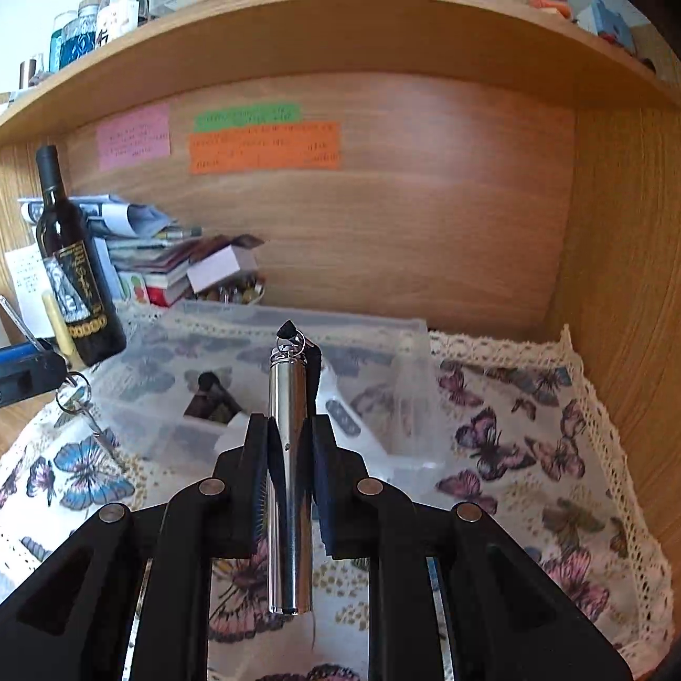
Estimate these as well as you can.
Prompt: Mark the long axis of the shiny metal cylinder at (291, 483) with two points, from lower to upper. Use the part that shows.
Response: (292, 614) and (290, 349)

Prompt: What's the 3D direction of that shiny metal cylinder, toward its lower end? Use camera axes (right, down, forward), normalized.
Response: x=0.09, y=0.85, z=-0.51

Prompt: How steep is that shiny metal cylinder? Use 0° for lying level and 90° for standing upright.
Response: 25°

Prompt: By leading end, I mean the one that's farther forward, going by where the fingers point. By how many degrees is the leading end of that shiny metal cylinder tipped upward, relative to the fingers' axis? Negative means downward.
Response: 45

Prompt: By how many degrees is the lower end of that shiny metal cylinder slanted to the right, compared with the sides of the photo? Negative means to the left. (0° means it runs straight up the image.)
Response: 1

